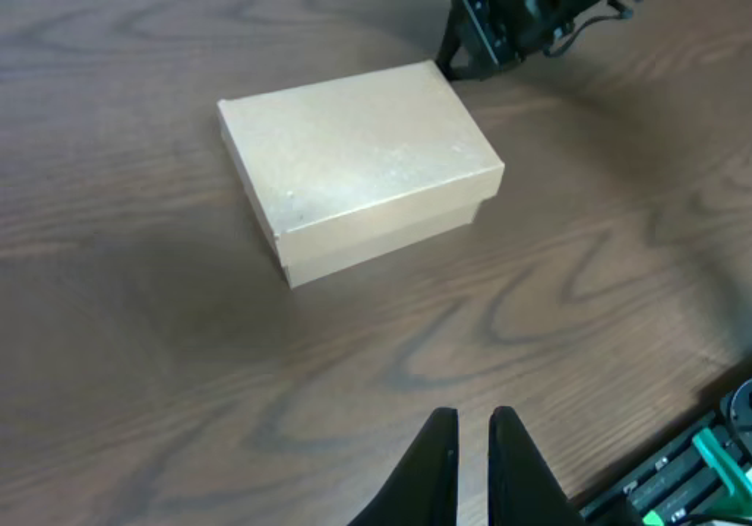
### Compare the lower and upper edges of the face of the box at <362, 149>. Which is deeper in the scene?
The upper edge

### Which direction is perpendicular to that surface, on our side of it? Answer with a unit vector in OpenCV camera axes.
(0.03, -0.45, -0.89)

